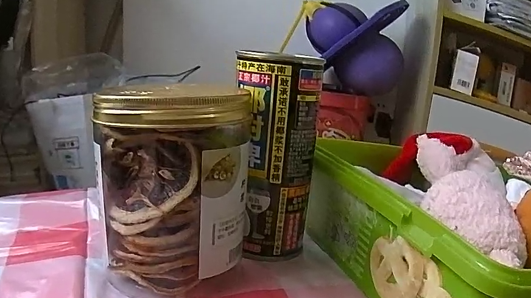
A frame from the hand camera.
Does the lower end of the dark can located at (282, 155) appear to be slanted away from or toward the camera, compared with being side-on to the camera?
Away.
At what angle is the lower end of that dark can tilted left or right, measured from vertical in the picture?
Left by 1 degree.
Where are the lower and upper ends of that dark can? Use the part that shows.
(279, 260) and (283, 51)
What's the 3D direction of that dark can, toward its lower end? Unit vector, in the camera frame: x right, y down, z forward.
x=-0.02, y=0.97, z=0.24
